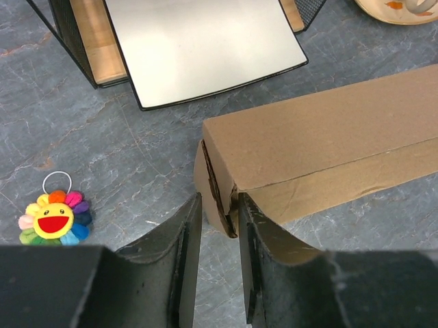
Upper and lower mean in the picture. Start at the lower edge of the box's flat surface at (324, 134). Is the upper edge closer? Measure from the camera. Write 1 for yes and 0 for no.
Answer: 0
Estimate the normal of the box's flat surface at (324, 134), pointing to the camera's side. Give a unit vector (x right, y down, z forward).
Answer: (-0.02, -0.56, -0.83)
